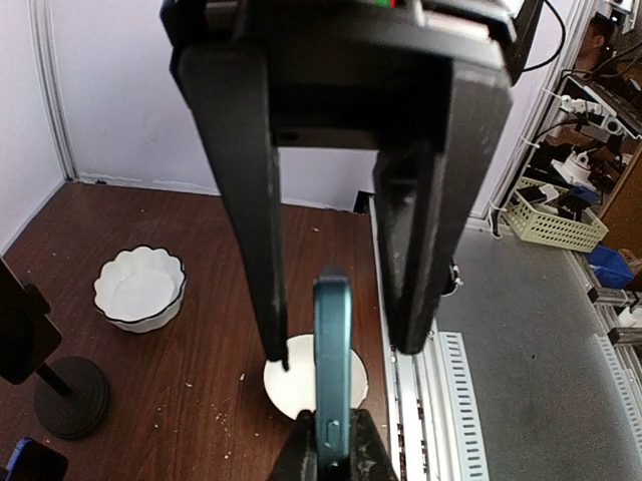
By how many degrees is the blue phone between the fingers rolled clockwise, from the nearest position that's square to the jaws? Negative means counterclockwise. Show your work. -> Ends: upper x=333, y=267; lower x=333, y=471
Axis, lower to upper (right, down, forward): x=0.00, y=-0.98, z=0.17
Fingers: x=0.04, y=-0.38, z=0.92
Result: 0
